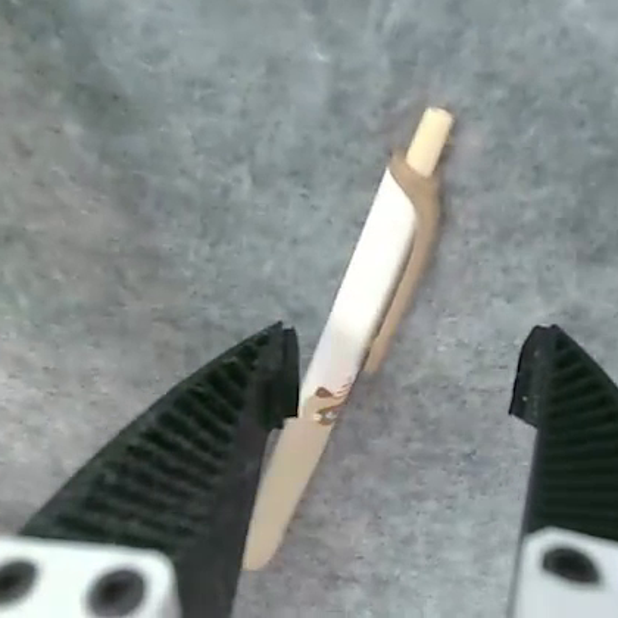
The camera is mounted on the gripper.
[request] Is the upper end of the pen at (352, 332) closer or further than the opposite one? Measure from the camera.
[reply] Closer
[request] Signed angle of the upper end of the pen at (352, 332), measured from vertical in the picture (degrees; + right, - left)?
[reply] 24
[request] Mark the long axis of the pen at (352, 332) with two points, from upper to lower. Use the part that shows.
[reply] (450, 112) and (247, 570)
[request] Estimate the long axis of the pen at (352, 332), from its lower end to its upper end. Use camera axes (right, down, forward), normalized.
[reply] (0.30, -0.77, -0.57)
